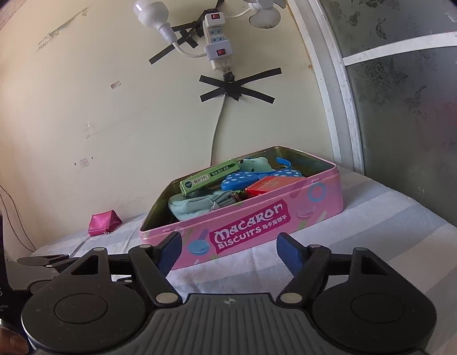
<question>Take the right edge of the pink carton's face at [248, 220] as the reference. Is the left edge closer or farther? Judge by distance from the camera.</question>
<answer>closer</answer>
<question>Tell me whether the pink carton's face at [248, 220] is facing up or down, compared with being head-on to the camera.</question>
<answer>down</answer>
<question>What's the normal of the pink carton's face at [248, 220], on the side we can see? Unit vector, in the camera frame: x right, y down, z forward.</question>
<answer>(0.09, 0.24, -0.97)</answer>
